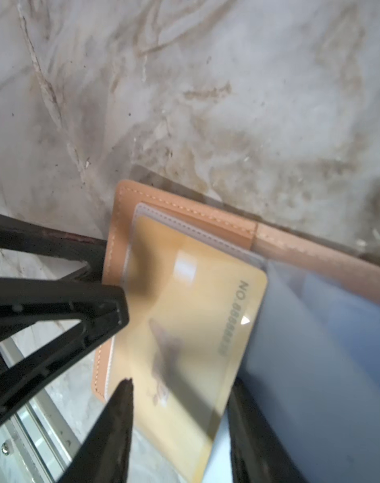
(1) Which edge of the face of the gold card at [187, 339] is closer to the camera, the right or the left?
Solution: The right edge
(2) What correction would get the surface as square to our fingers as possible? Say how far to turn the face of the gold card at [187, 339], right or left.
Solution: Turn it right by 37°
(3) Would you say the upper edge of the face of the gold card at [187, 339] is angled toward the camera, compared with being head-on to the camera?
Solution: Yes
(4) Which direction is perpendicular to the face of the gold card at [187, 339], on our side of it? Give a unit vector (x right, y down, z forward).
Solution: x=-0.54, y=0.12, z=-0.83
